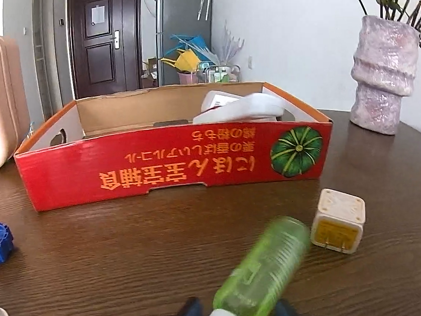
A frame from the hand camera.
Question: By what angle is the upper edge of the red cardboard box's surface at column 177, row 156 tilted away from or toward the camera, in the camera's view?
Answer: toward by 28°

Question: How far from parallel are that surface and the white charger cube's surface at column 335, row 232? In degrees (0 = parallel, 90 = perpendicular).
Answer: 34°

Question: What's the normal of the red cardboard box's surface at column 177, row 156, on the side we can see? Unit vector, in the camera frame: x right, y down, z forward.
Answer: x=0.16, y=0.47, z=-0.87

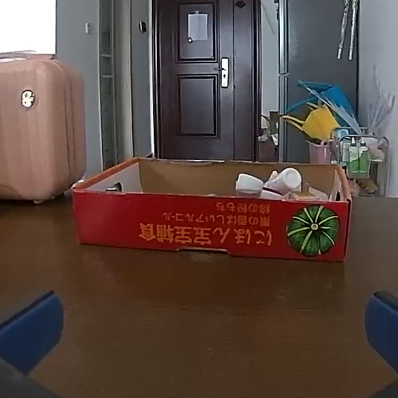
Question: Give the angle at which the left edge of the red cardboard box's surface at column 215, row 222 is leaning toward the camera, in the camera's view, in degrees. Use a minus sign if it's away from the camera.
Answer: -12

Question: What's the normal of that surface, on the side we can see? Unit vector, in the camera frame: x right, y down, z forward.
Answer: x=-0.23, y=0.31, z=-0.93

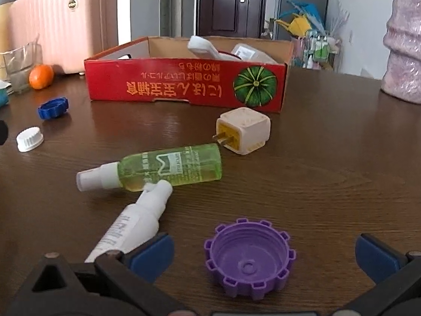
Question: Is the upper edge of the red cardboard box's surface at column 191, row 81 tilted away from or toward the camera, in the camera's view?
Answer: toward

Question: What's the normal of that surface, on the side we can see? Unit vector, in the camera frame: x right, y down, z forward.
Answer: x=-0.27, y=0.57, z=-0.77

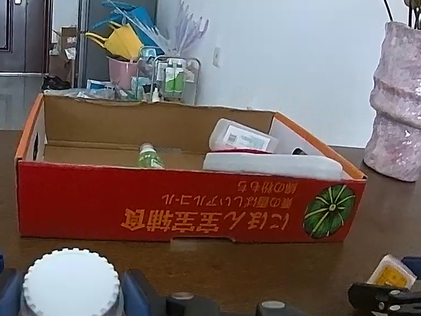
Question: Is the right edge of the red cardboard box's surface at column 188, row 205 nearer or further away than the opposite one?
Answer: further away

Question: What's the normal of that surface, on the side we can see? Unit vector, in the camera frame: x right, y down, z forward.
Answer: x=0.28, y=0.43, z=-0.86

